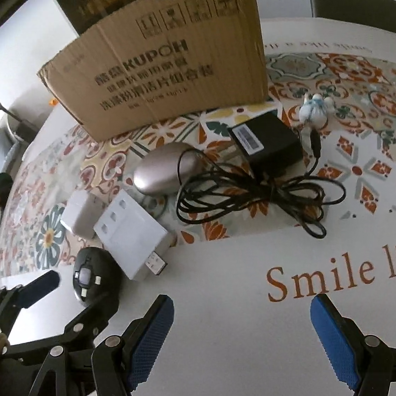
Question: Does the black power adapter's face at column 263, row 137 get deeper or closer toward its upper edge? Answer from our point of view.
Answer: Deeper

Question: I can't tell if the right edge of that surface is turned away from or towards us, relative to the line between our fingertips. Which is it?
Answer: Towards

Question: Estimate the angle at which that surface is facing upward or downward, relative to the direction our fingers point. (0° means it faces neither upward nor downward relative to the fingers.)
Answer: 37 degrees up

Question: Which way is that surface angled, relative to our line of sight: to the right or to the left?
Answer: Left

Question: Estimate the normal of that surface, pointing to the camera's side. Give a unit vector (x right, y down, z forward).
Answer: x=-0.43, y=-0.53, z=-0.73

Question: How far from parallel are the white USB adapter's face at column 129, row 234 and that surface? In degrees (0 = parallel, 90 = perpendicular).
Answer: 8 degrees

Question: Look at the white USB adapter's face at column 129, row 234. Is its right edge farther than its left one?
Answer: No

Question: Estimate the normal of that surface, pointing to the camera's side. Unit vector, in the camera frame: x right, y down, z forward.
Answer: x=-0.35, y=-0.46, z=-0.81

